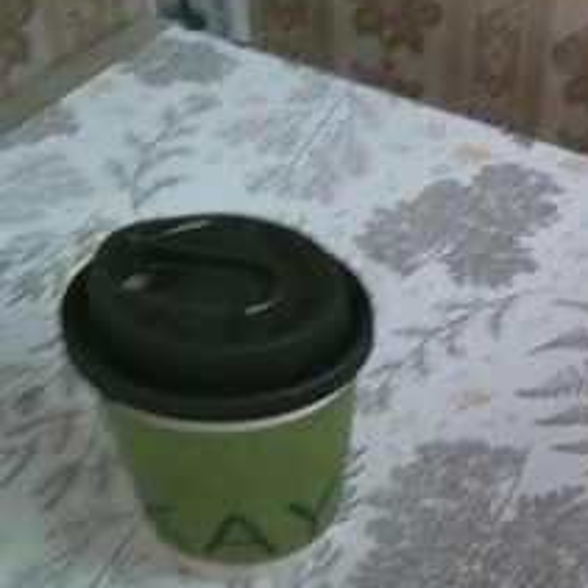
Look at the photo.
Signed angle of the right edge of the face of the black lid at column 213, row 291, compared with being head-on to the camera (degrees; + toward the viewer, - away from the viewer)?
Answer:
4
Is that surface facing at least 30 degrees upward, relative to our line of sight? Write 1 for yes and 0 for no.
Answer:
1
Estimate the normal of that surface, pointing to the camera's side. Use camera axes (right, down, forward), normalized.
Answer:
(-0.01, -0.72, -0.69)
